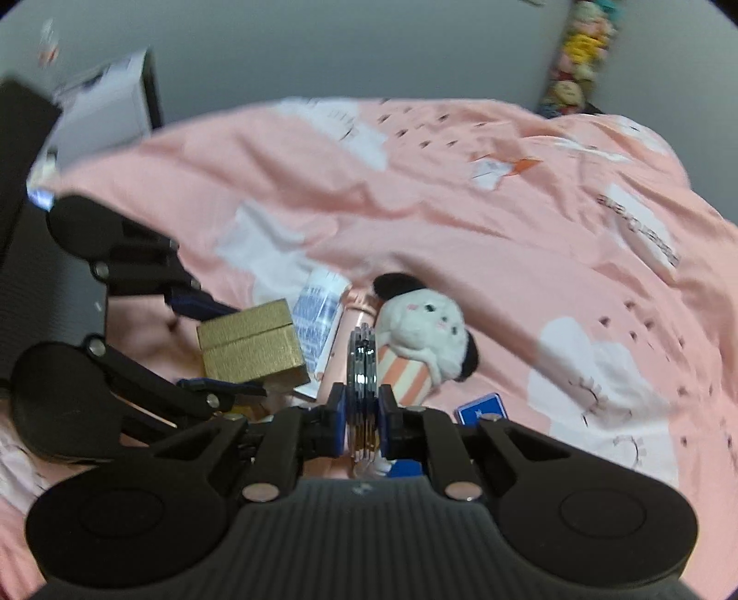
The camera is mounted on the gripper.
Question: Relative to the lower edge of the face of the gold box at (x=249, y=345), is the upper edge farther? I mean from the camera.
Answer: yep

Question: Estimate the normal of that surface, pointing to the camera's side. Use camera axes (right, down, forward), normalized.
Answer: x=0.16, y=-0.43, z=-0.89

